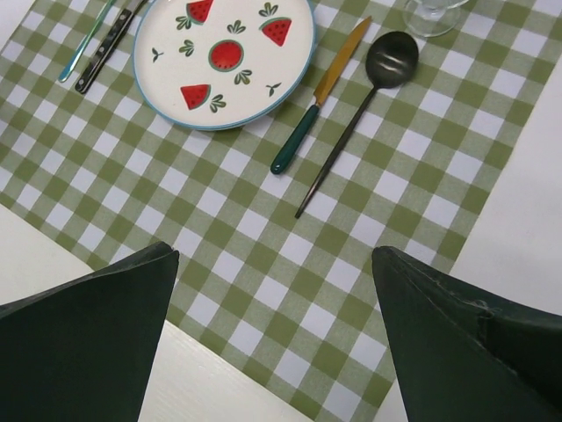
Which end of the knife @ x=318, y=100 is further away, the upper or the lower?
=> The upper end
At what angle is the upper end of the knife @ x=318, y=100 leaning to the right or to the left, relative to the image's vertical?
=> To the right by 30°
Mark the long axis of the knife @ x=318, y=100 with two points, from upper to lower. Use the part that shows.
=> x=367, y=15 and x=275, y=174
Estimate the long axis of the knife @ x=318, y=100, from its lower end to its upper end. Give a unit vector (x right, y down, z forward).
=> (0.49, -0.86, 0.14)
